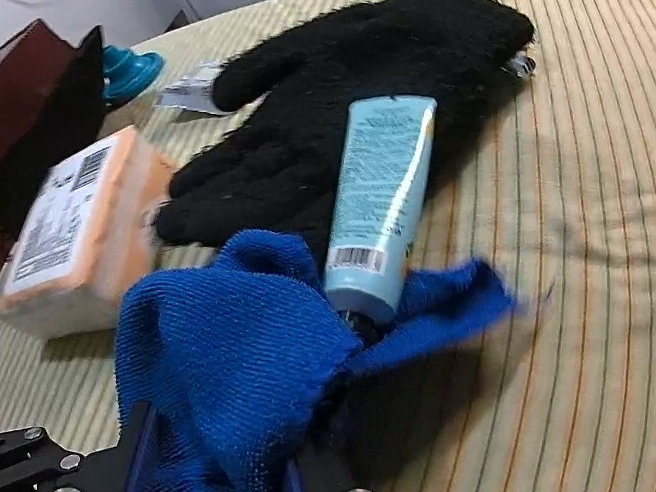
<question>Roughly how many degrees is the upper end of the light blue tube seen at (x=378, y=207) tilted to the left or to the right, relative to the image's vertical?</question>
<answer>Right by 8°</answer>
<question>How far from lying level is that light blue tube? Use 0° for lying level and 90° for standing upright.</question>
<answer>0°</answer>
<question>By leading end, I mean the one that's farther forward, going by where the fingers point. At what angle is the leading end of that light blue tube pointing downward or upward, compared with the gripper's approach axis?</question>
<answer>Up by 54°</answer>
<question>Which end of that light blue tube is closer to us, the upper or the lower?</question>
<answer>Lower</answer>
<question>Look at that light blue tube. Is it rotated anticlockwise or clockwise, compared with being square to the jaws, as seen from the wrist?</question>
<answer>Clockwise</answer>
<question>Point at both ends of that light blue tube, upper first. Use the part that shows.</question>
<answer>(x=391, y=91) and (x=358, y=323)</answer>
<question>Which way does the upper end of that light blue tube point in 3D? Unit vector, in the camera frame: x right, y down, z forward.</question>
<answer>x=0.19, y=-0.85, z=0.50</answer>
